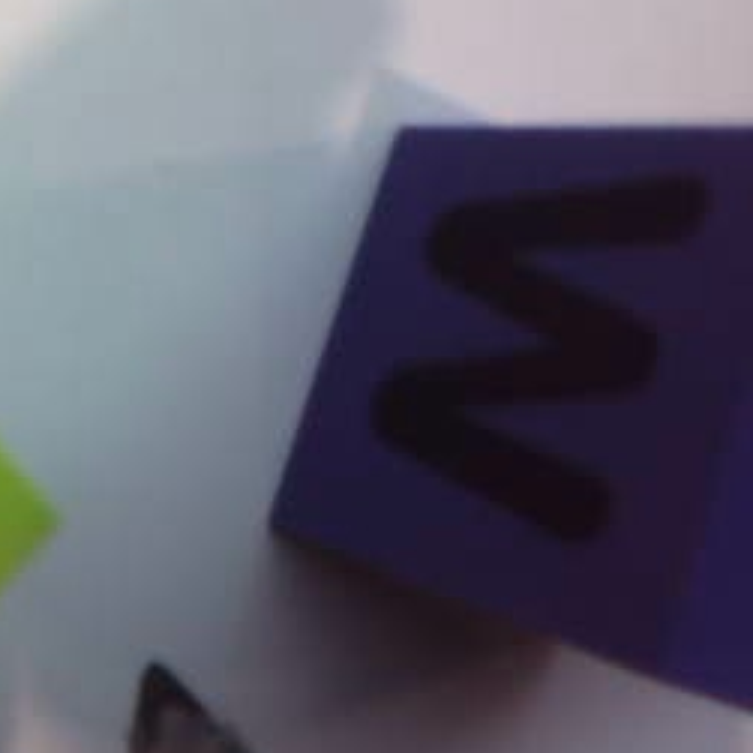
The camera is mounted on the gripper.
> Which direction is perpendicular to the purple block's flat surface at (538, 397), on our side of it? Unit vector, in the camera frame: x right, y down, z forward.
x=-0.68, y=-0.28, z=-0.67
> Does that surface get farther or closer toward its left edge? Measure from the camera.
farther
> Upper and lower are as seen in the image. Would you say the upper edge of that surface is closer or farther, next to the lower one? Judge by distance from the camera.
farther
